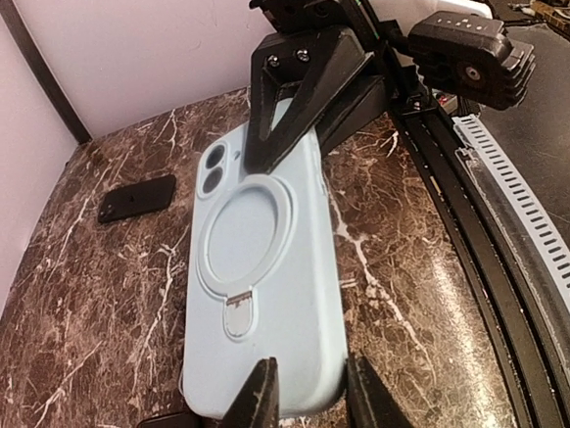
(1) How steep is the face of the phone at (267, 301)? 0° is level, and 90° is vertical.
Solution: 25°.
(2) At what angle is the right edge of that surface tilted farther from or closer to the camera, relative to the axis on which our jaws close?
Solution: 35° closer.
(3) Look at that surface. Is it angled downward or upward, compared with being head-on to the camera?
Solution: Up.
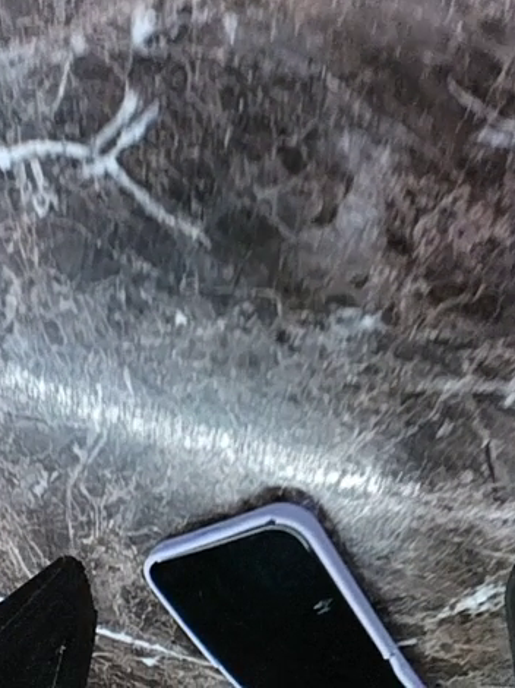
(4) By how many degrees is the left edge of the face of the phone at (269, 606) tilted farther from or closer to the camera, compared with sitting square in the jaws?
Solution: 6° farther.
